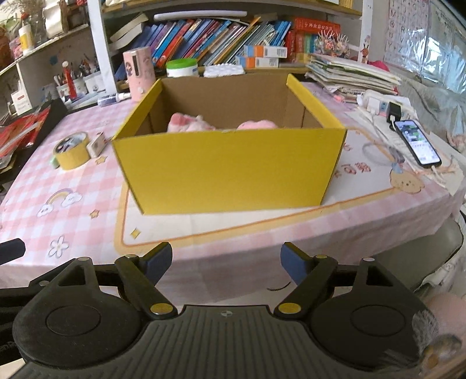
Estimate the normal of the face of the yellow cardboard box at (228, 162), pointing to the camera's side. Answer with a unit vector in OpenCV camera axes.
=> (0.06, 0.72, -0.70)
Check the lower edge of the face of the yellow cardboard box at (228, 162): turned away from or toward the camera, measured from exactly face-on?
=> away
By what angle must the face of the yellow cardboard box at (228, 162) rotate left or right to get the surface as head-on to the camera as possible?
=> turn it 3° left
